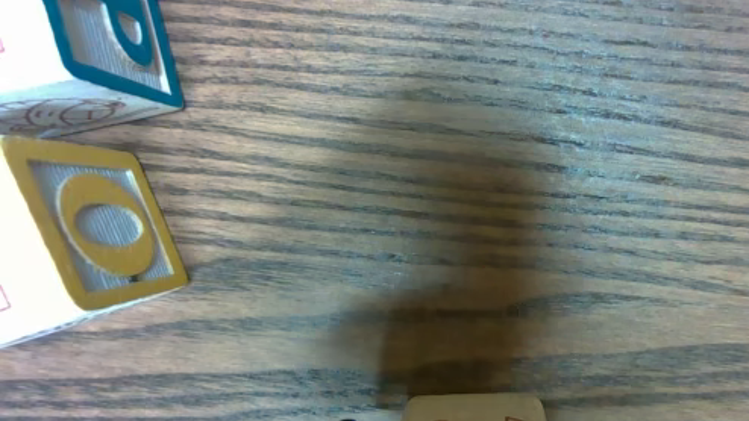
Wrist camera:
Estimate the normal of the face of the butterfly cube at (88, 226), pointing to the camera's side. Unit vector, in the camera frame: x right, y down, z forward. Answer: [0.91, -0.33, -0.25]
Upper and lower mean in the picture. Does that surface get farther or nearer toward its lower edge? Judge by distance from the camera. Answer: Nearer
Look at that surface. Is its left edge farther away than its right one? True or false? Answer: False
